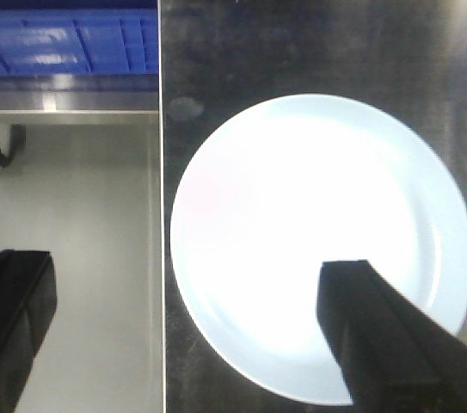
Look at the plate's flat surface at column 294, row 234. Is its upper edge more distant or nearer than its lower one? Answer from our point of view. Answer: More distant.
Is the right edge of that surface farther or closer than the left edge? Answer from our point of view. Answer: Farther.
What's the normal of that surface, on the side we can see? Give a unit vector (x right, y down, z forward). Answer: x=0.16, y=-0.20, z=-0.97
